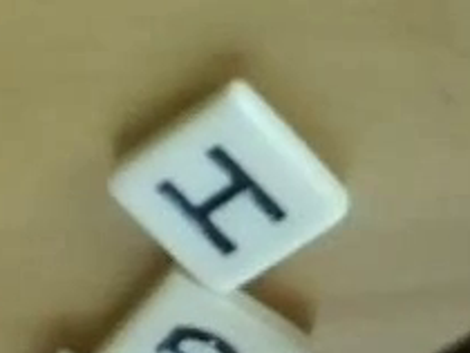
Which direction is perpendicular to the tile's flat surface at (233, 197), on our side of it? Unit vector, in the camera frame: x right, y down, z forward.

(-0.13, 0.52, -0.85)

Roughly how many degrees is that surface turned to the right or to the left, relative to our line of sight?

left by 9 deg

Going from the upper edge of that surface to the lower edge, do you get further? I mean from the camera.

yes

